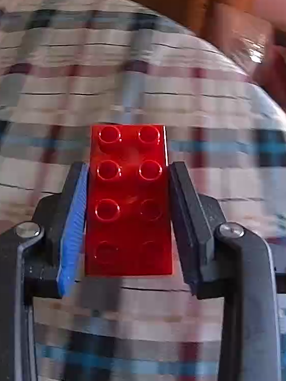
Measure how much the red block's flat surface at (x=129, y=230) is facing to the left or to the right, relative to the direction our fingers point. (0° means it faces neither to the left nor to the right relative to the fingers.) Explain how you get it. Normal (right, down, forward): [-0.02, -0.10, -0.99]
Fingers: [-0.05, -0.55, 0.84]
Result: left by 6°
